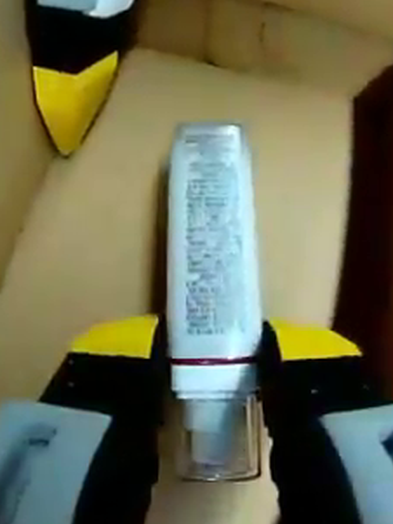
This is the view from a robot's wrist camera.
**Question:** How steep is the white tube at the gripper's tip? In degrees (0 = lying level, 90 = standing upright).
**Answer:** 3°

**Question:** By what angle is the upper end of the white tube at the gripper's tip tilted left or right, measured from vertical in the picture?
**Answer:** 3° left

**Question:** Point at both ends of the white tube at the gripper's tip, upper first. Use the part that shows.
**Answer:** (203, 124) and (220, 479)

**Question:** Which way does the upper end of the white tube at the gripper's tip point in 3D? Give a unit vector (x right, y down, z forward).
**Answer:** x=-0.04, y=-0.99, z=0.15

